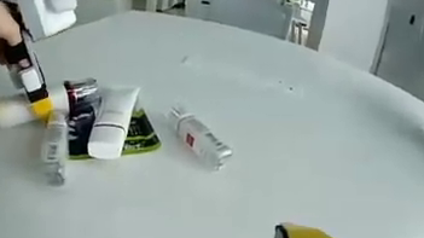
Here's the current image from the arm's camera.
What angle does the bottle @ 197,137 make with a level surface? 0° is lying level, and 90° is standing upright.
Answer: 2°.
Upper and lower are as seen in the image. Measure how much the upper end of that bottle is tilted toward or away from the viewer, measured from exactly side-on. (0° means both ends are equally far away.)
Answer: Away by 36°.
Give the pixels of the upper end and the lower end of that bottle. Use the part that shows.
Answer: 171,109 and 223,164
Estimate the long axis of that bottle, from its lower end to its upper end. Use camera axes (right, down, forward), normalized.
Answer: [-0.61, -0.55, 0.58]
